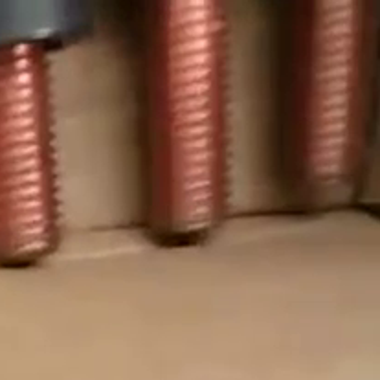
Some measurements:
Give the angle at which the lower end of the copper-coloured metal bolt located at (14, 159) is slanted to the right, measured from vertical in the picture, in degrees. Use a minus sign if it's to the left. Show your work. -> Ends: lower (23, 264); upper (4, 46)
Result: 5
